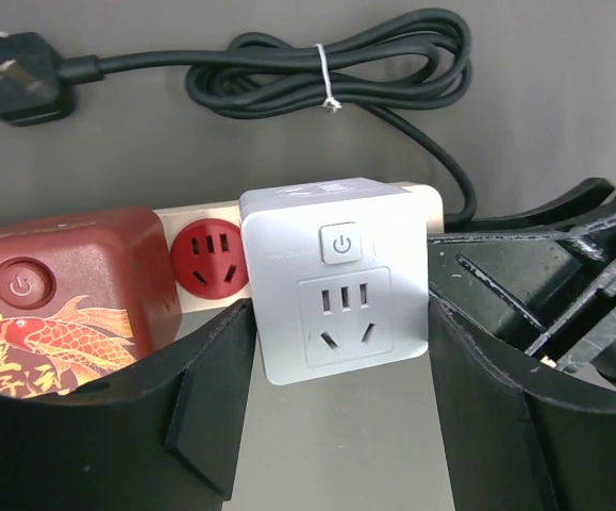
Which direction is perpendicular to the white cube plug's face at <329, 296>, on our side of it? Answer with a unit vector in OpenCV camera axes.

(0.16, 0.23, -0.96)

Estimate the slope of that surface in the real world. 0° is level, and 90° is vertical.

12 degrees

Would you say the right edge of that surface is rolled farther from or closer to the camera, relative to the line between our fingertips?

Farther

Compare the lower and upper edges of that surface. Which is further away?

Lower

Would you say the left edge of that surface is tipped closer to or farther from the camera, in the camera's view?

Closer

